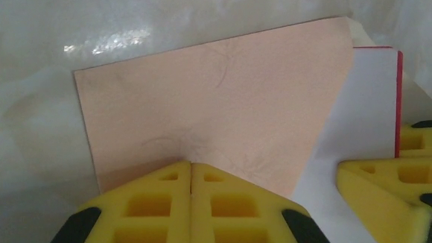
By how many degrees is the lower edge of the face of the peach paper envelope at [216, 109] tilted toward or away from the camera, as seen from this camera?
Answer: 12° away
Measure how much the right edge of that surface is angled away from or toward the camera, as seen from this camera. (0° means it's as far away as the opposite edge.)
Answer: 35° away
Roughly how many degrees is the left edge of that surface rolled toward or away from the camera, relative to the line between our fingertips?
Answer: 30° toward
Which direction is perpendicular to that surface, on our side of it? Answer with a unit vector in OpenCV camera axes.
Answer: [0.56, 0.21, -0.80]
